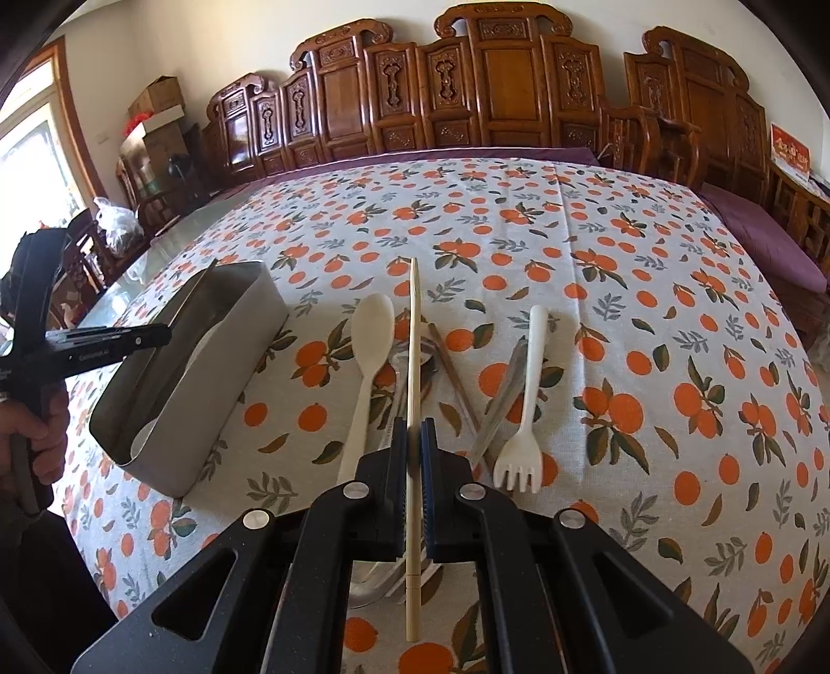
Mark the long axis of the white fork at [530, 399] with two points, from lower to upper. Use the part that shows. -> [514, 491] and [540, 305]
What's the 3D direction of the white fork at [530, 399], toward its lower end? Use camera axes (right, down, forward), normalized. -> [-0.31, 0.75, -0.59]
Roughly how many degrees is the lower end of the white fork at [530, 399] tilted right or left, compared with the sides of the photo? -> left by 8 deg
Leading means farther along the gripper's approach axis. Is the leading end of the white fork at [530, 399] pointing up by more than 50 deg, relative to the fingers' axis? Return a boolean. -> false
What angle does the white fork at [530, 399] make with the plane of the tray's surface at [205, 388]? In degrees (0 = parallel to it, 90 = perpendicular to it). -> 5 deg
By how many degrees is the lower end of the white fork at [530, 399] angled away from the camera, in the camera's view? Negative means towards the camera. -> -34
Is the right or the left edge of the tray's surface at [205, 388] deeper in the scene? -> right
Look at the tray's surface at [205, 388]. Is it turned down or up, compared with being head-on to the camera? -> down
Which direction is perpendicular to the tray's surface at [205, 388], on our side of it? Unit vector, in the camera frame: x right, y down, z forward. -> [0.96, 0.08, -0.26]
